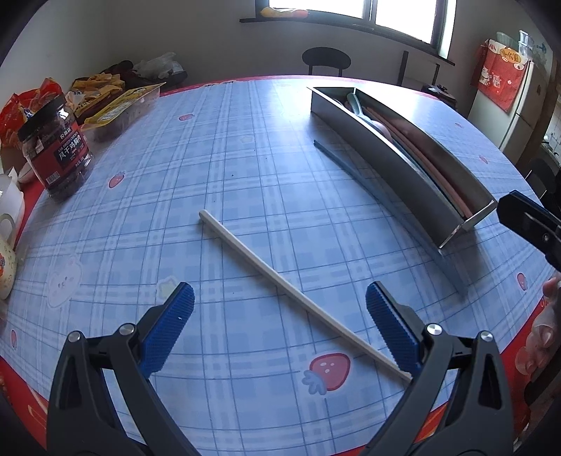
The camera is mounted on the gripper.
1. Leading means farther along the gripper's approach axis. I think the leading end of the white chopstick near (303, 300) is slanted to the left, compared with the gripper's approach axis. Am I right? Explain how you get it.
Ends: left (200, 210); right (411, 378)
Axis, right to left (right, down, forward): (-0.74, -0.55, 0.38)
Fingers: (-0.01, -0.28, 0.96)
Result: yes
